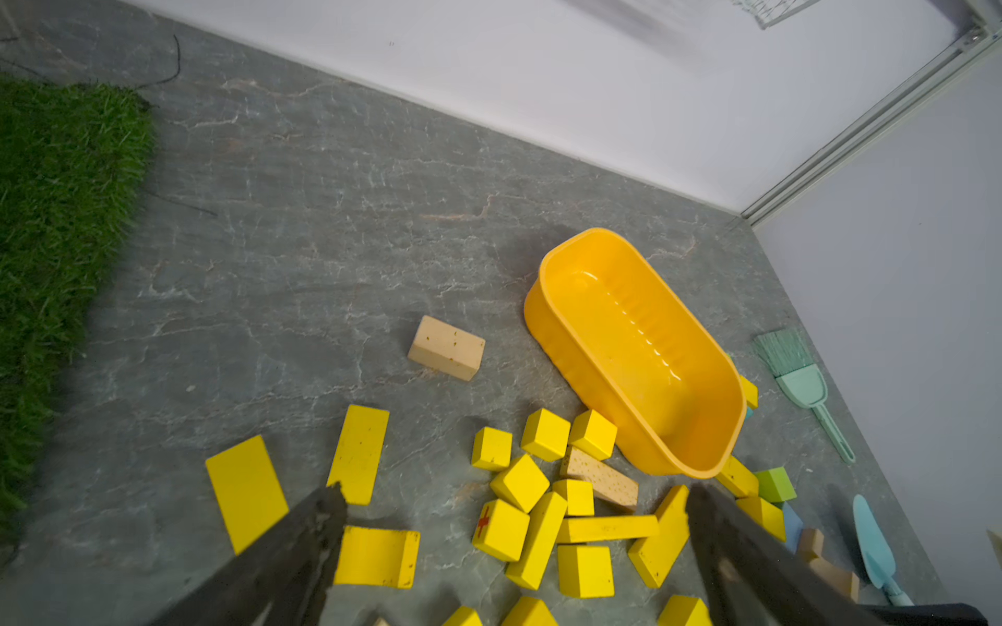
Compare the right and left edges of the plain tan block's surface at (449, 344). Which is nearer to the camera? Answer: Left
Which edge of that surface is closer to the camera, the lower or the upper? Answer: Lower
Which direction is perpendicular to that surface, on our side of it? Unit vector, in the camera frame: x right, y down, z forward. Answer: (0.38, -0.47, -0.80)
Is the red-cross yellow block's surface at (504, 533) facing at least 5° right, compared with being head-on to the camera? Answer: Yes
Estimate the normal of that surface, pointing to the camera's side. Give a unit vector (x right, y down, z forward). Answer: (0.38, -0.46, -0.80)
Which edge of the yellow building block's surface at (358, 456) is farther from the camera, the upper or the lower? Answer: Upper
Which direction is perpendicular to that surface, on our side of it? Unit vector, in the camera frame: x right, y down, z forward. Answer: (0.38, -0.48, -0.79)
